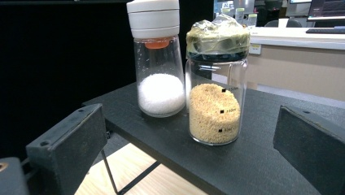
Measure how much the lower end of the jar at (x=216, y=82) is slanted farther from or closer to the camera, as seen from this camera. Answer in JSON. {"direction": "farther", "degrees": 21}
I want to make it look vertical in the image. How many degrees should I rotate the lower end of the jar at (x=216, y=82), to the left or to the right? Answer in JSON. {"turn": "right", "degrees": 1}
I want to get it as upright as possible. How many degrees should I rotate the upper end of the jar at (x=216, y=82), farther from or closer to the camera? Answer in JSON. {"turn": "closer", "degrees": 3}
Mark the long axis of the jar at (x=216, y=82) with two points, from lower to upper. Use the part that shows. (x=214, y=145) and (x=217, y=15)
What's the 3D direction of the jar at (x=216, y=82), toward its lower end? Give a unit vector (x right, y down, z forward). (0.07, 0.92, 0.39)
